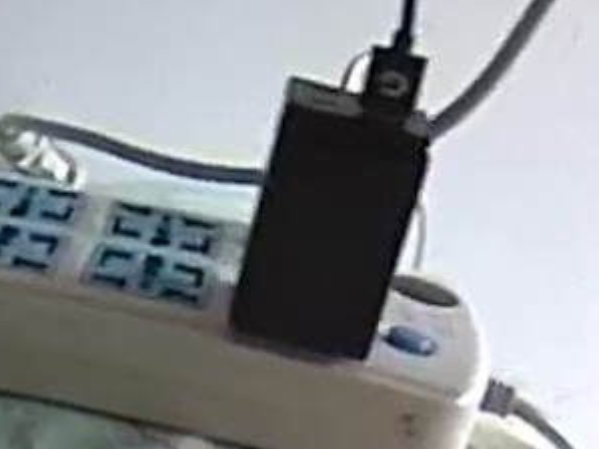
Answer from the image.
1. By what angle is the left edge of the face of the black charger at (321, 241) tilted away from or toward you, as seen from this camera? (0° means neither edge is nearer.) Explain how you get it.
Normal (right, down, forward): x=-0.01, y=0.33, z=-0.95
Result: 0 deg.
